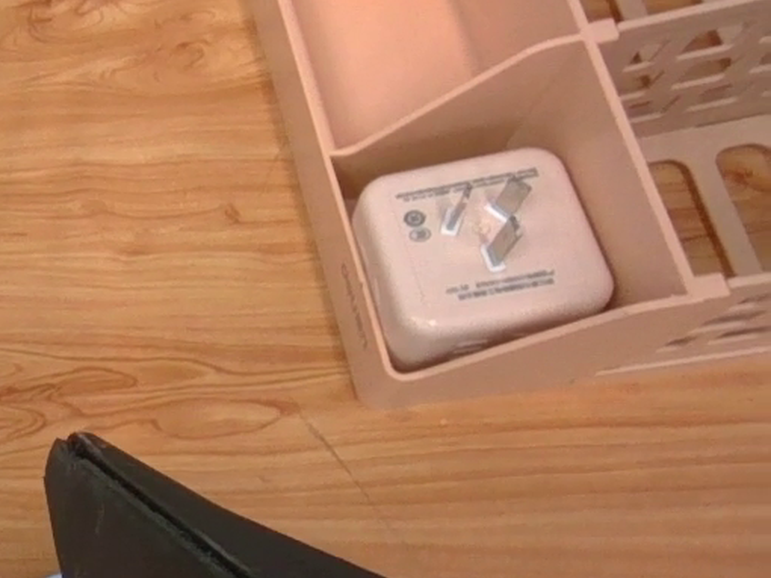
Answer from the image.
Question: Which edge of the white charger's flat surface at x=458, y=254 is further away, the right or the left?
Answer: Right.

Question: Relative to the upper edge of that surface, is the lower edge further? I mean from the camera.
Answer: No.

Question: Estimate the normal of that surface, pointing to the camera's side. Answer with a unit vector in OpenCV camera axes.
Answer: [0.18, -0.39, -0.90]

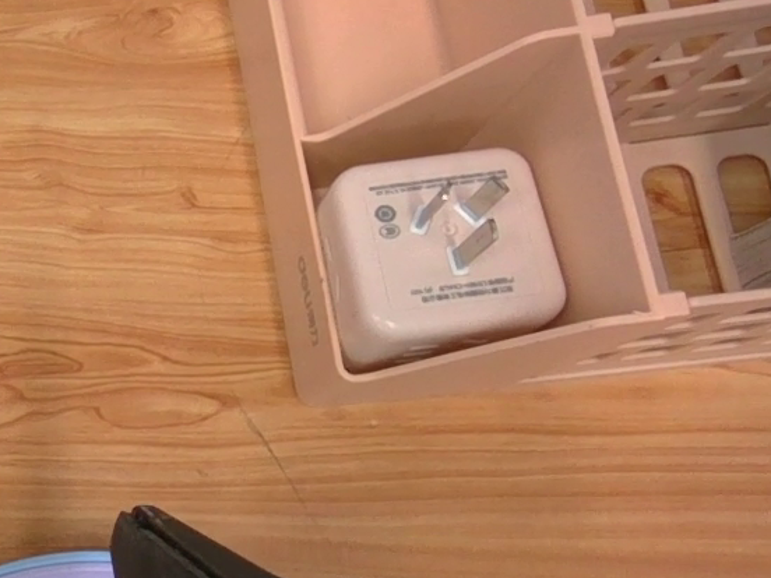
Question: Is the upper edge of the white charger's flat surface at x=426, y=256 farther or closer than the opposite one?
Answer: Farther.

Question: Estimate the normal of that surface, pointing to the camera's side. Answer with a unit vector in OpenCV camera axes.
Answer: [0.32, -0.35, -0.88]

